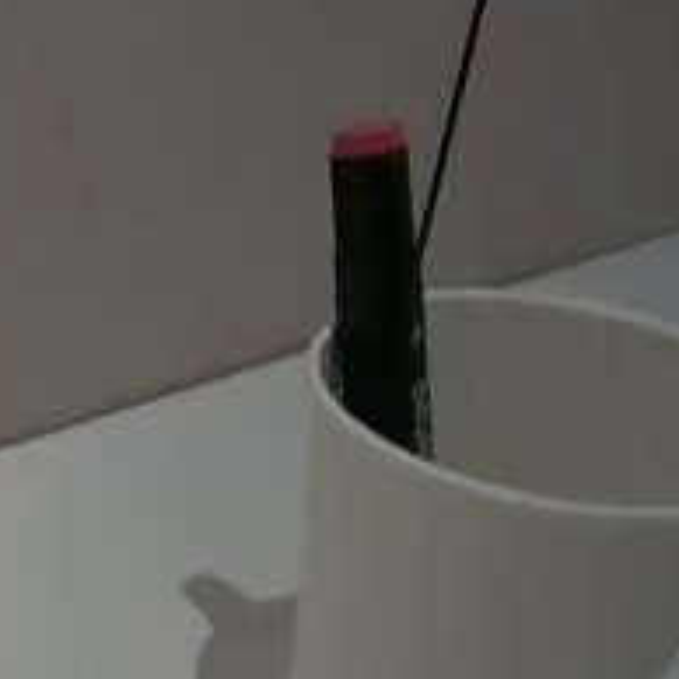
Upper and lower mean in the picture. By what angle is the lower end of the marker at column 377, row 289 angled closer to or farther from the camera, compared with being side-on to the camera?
13 deg farther.
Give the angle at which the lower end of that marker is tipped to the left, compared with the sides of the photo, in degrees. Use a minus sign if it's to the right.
-5
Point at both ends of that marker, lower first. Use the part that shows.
column 390, row 458 and column 362, row 121
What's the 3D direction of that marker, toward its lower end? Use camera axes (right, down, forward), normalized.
x=0.08, y=0.97, z=0.25
